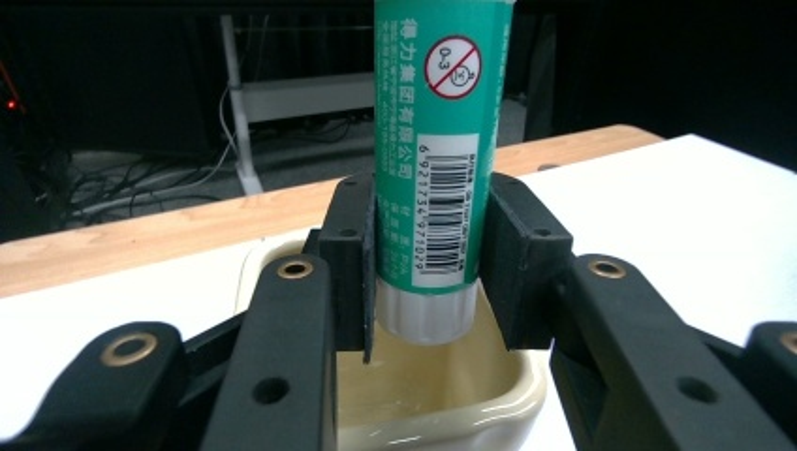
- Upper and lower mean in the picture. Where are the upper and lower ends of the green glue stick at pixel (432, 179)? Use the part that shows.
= (435, 0) and (428, 343)
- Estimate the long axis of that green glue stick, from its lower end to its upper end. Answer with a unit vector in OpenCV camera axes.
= [-0.01, -0.89, -0.45]
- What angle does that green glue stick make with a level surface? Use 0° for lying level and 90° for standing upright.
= 84 degrees
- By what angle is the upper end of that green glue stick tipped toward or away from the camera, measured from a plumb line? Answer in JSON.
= {"direction": "away", "degrees": 5}
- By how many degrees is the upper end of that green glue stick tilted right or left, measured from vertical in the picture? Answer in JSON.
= {"direction": "right", "degrees": 1}
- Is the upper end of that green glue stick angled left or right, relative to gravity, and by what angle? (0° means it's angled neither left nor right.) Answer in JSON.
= {"direction": "left", "degrees": 3}
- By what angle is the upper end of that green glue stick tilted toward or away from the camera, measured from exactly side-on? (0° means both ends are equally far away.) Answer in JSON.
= {"direction": "toward", "degrees": 24}
